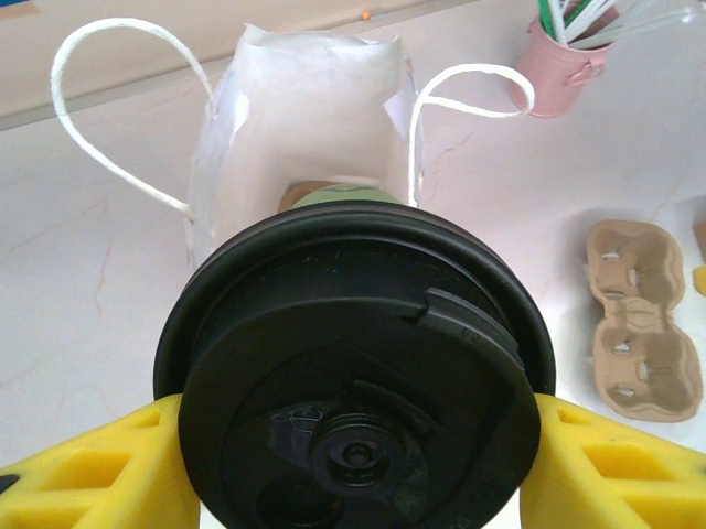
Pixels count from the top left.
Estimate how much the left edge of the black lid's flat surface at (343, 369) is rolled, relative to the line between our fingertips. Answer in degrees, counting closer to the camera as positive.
0
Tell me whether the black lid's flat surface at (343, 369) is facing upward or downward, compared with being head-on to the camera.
down
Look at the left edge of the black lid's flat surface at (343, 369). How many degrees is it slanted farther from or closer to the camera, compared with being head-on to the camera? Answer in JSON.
{"direction": "farther", "degrees": 2}
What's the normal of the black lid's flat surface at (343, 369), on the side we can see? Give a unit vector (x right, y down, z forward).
x=-0.01, y=0.37, z=-0.93
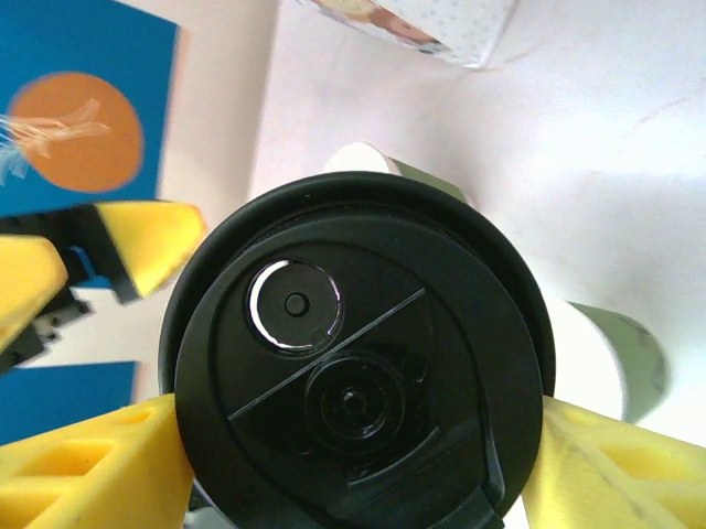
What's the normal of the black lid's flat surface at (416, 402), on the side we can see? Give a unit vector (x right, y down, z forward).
x=-0.09, y=0.01, z=-1.00
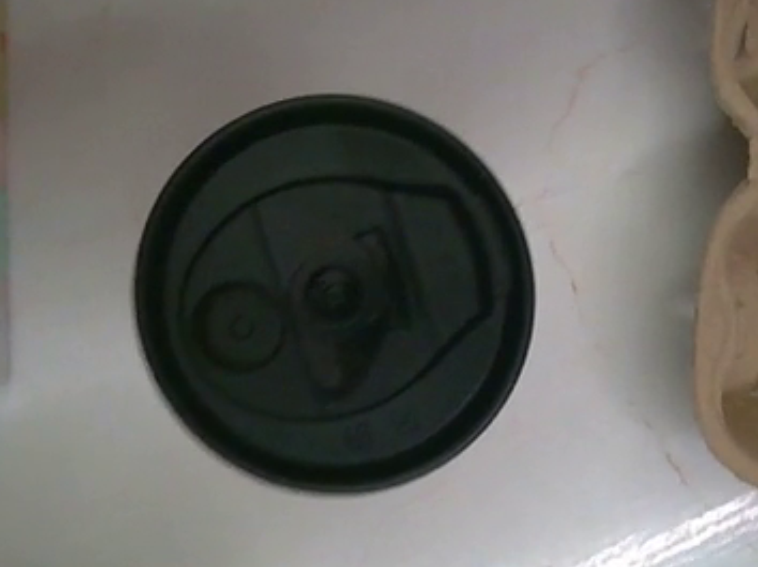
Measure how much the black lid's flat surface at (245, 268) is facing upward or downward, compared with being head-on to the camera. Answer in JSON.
{"direction": "up", "degrees": 2}
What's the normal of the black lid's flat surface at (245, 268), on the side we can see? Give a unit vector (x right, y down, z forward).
x=0.00, y=-0.03, z=-1.00
